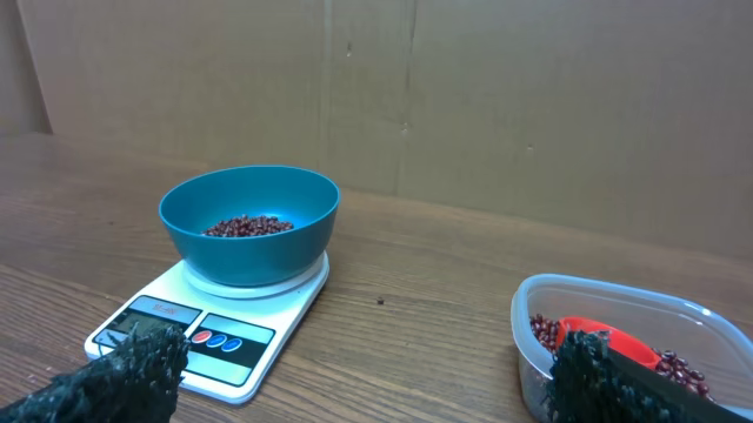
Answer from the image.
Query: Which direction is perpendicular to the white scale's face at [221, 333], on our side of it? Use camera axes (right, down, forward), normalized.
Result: x=0.03, y=-0.84, z=-0.53
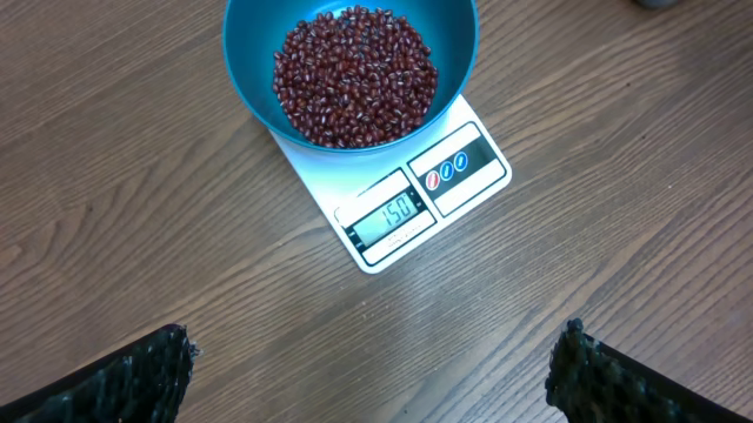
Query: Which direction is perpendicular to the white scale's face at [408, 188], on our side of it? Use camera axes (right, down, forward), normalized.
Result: x=0.05, y=-0.04, z=-1.00
